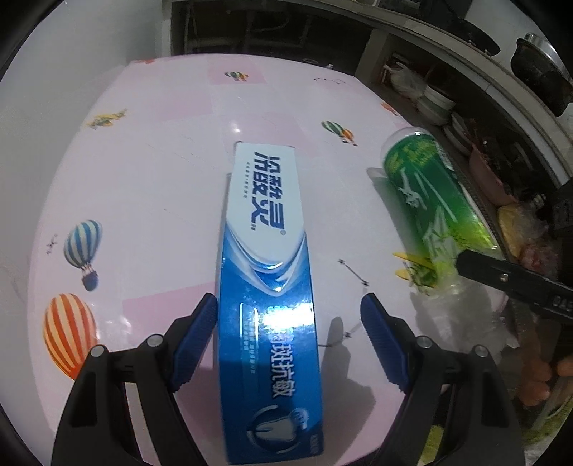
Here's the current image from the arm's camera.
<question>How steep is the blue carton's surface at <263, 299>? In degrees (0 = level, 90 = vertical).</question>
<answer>1 degree</answer>
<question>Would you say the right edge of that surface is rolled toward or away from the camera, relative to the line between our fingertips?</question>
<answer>away</answer>
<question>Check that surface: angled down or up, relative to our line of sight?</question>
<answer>up</answer>
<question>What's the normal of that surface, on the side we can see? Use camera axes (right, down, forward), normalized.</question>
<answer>x=0.18, y=-0.51, z=-0.84</answer>
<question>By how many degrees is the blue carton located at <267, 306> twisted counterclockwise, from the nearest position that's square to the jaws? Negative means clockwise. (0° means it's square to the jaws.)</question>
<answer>3</answer>
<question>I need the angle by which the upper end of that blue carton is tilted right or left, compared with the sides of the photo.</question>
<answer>left by 1 degree</answer>
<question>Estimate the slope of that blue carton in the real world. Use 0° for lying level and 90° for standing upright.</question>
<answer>1 degree</answer>
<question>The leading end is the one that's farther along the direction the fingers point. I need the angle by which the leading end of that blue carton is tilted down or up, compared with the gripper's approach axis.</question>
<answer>up by 46 degrees</answer>
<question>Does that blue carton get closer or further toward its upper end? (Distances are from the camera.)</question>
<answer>further</answer>
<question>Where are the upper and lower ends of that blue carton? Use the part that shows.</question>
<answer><268, 142> and <274, 464></answer>
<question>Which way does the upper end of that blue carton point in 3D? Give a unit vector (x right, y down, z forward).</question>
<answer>x=-0.04, y=-0.86, z=0.52</answer>
